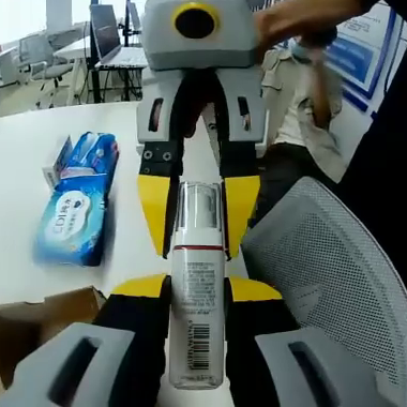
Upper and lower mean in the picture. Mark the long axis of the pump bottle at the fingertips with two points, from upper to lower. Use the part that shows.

(x=198, y=182) and (x=197, y=389)

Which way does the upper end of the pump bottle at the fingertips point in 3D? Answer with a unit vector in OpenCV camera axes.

x=-0.01, y=-0.87, z=0.49

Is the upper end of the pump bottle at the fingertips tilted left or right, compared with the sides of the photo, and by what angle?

0 degrees

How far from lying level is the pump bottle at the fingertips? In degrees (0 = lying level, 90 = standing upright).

11 degrees

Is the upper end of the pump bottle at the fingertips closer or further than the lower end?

further

